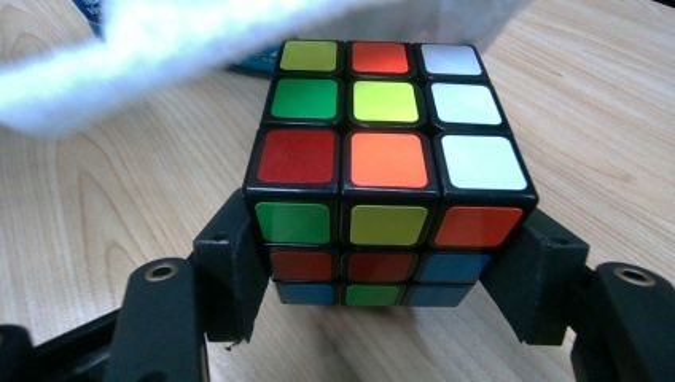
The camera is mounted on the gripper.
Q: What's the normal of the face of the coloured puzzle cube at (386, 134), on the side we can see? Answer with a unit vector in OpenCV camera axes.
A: [0.02, -0.56, -0.83]
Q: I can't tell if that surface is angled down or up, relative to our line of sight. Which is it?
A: up
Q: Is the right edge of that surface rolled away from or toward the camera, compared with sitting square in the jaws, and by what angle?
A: 0°
